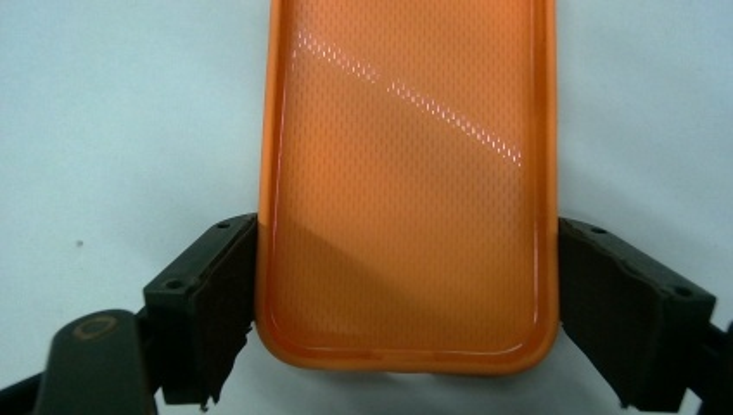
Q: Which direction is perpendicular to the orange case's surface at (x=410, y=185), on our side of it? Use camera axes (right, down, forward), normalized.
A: [-0.03, -0.13, -0.99]
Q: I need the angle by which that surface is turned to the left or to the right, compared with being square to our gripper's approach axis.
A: 2 degrees left
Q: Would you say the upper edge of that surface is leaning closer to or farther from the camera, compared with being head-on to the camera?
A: farther
